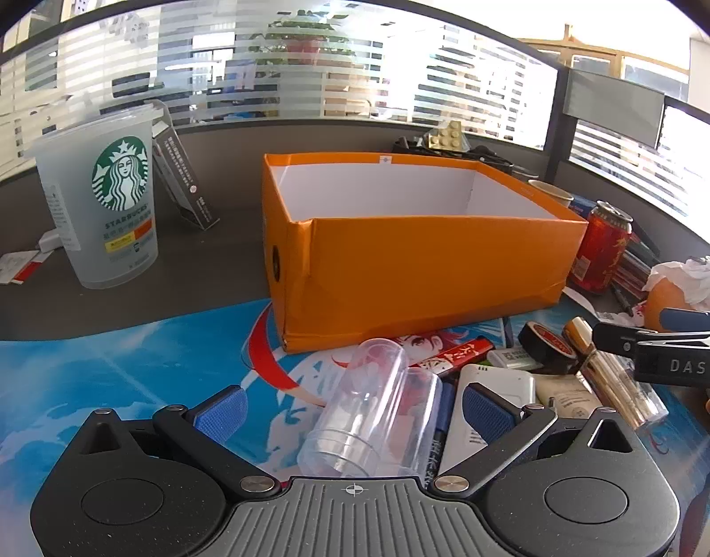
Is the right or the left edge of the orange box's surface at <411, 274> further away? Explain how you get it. Normal (right, down, forward): x=0.30, y=0.52, z=-0.80
Result: The right edge.
